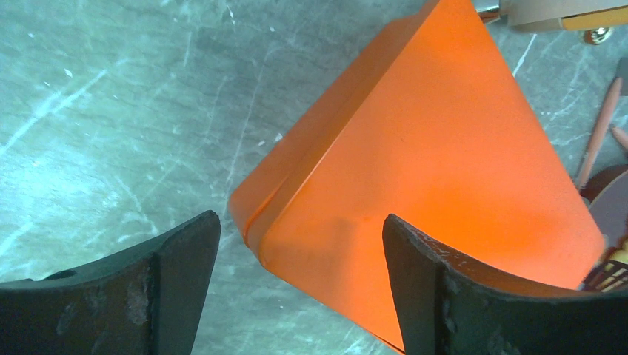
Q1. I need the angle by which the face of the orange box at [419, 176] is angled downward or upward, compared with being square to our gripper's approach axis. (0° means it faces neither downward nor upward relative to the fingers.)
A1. 39° up

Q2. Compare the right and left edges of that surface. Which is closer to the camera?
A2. left

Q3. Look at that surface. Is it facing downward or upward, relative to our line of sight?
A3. down

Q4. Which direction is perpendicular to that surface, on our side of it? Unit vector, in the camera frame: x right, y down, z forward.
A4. x=0.41, y=0.19, z=-0.89

